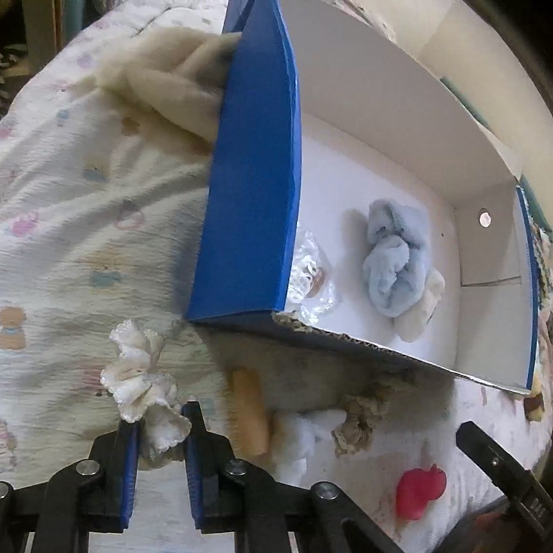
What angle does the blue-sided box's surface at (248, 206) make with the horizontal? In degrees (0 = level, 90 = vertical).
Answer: 89°.
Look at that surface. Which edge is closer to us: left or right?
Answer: Right.
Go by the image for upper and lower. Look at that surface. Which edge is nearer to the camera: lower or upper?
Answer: Lower.
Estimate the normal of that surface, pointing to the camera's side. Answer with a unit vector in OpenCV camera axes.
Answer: x=-0.85, y=-0.26, z=-0.46
